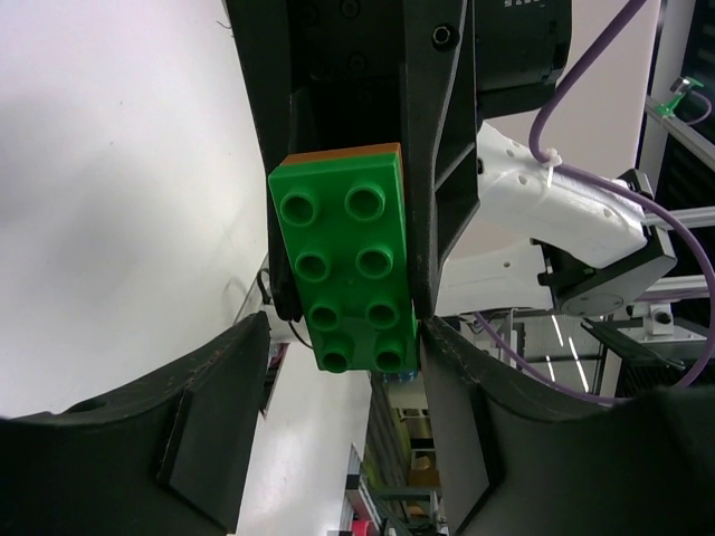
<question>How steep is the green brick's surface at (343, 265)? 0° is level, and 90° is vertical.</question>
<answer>86 degrees</answer>
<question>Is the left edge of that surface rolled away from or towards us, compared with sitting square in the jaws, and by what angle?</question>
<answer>5 degrees away from us</answer>
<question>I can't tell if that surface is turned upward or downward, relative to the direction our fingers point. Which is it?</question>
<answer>upward</answer>
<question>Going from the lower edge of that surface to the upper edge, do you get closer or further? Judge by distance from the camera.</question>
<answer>closer</answer>
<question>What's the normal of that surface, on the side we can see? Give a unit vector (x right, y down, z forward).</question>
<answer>x=-0.09, y=0.48, z=-0.87</answer>
